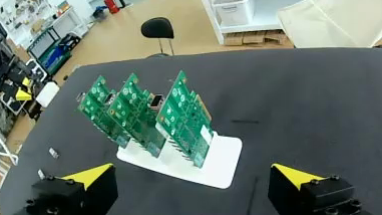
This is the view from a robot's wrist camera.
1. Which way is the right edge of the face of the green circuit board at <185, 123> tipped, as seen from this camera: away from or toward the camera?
away
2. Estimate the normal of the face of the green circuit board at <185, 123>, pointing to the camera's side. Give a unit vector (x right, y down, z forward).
[0.84, 0.08, -0.53]
